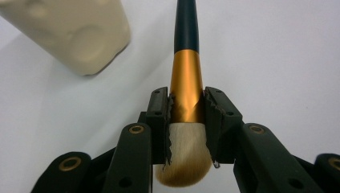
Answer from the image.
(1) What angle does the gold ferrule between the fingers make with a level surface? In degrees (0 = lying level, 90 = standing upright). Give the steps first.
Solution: Ends: lower (189, 123); upper (185, 49)
Axis, upper to lower (right, down, forward): x=0.01, y=0.92, z=-0.39
Up: x=-0.05, y=-0.31, z=-0.95
Result: 5°
